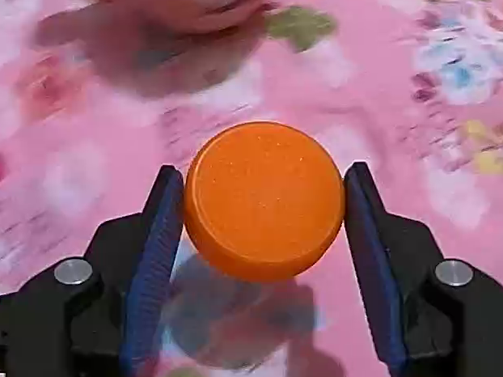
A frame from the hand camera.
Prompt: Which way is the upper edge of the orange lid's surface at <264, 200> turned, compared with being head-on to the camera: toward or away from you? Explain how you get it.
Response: Normal (right, down, forward): x=0.09, y=-0.35, z=-0.93
Result: Away from me

